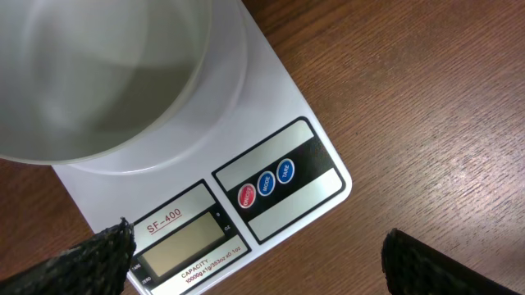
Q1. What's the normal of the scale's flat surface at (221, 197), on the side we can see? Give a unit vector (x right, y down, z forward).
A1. [0.09, 0.06, -0.99]

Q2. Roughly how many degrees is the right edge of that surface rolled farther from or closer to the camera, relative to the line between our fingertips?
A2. farther by 5°

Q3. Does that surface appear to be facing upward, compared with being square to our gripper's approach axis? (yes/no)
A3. yes

